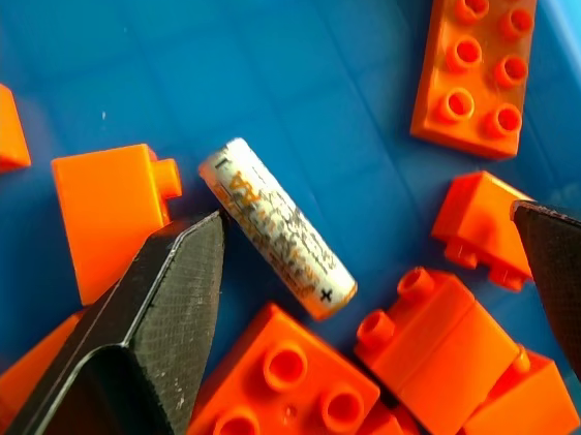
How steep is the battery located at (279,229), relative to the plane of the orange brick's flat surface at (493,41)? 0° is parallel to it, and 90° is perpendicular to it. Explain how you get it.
Ends: upper (218,149); lower (340,309)
Axis, lower to upper (right, down, forward): x=-0.61, y=-0.79, z=-0.05
Other normal: x=0.08, y=-0.03, z=-1.00
Result: 1 deg

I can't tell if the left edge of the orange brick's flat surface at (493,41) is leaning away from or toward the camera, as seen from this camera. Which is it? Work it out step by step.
Normal (right, down, forward): x=0.08, y=-0.03, z=-1.00
Result: toward

